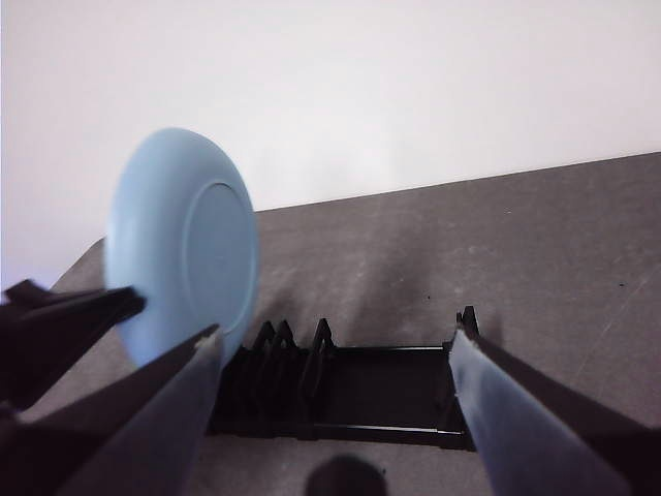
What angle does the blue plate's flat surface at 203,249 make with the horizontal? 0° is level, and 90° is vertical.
83°
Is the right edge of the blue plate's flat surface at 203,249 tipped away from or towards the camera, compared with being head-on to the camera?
Away from the camera
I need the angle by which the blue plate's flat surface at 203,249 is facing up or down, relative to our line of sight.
1° up
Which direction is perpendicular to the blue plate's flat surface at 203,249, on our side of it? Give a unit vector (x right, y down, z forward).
[0.96, -0.01, -0.29]
